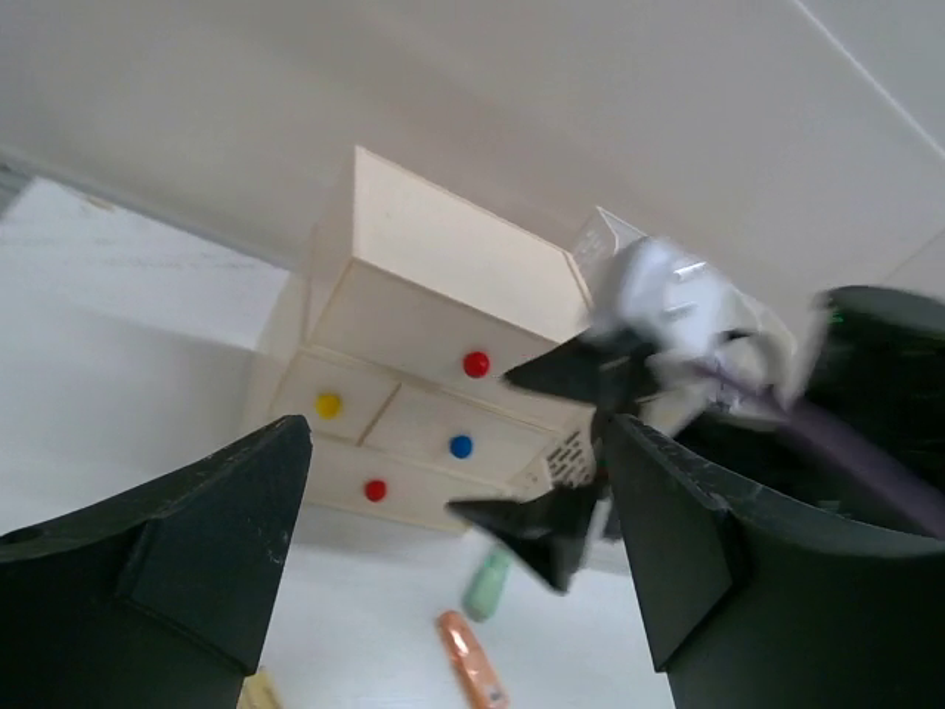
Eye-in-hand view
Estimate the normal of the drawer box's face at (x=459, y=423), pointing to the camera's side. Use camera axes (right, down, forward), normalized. (0.14, 0.66, -0.74)
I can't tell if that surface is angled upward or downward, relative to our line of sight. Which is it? downward
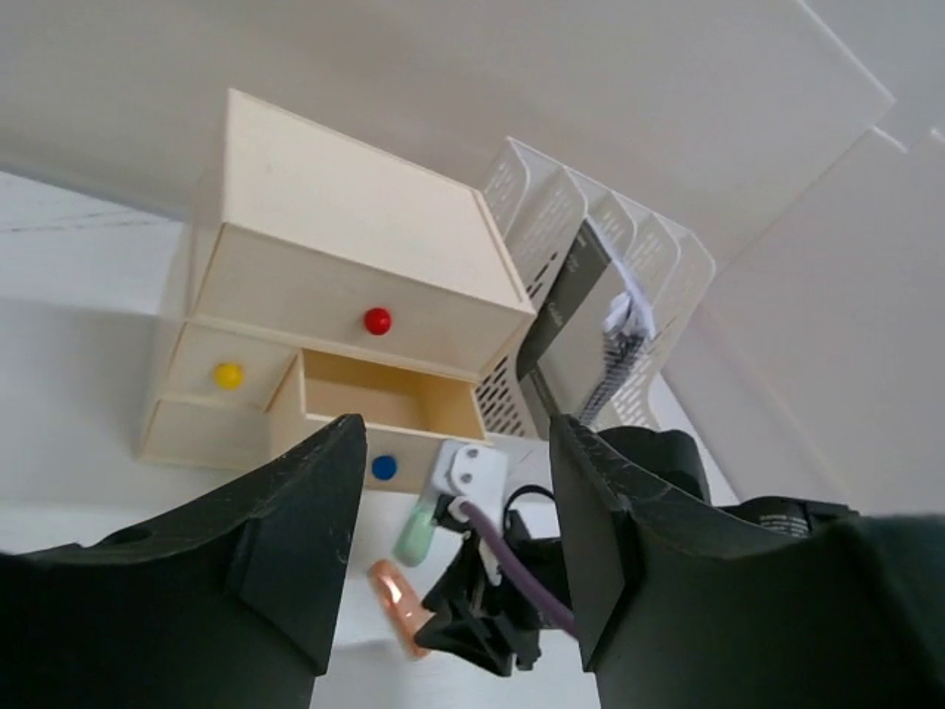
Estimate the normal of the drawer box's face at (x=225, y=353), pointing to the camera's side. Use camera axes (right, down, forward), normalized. (0.25, 0.73, -0.64)
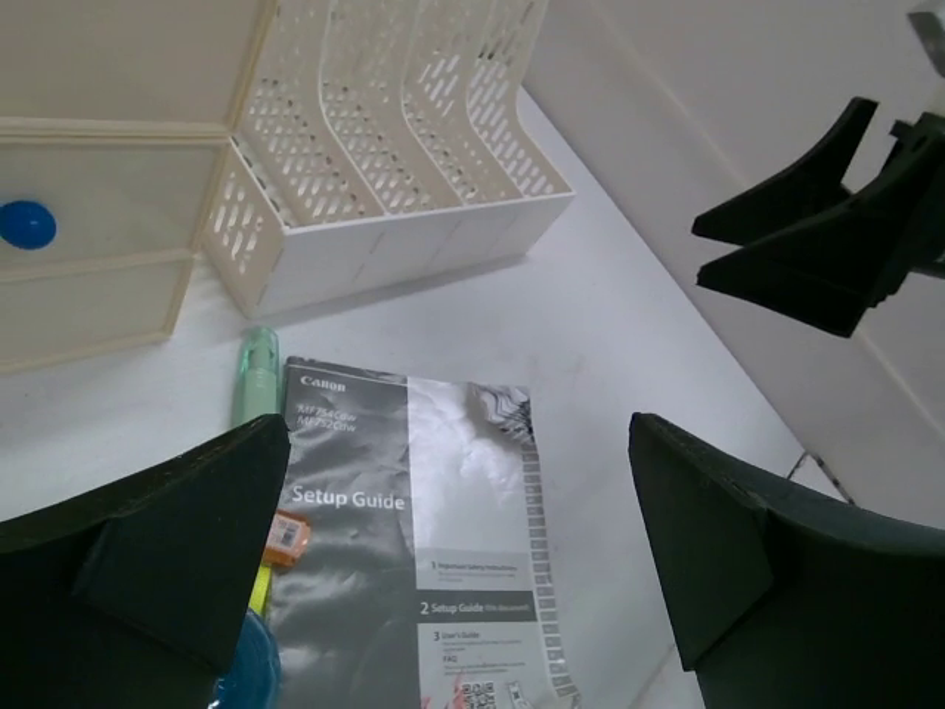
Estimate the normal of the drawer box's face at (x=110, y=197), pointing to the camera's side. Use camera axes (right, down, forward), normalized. (0.52, 0.82, -0.22)
